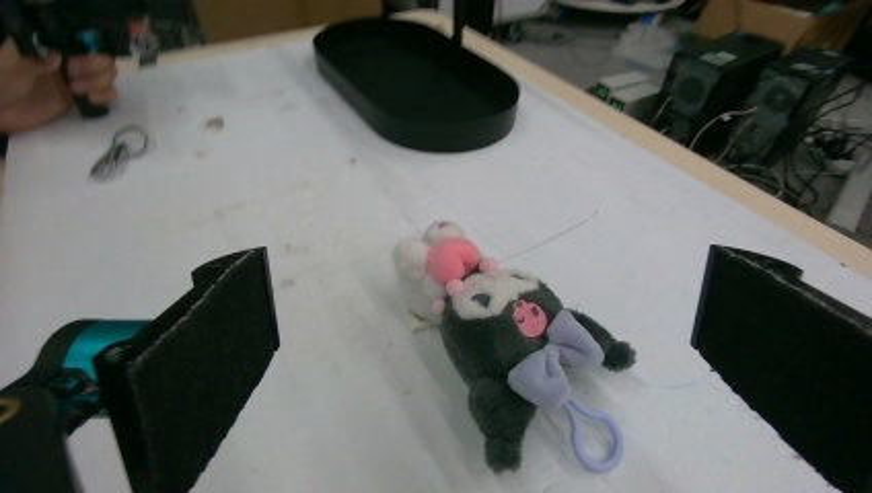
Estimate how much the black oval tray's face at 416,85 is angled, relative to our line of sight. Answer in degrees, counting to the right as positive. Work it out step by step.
Normal (right, down, forward): x=0.01, y=-0.71, z=-0.71
Result: -2

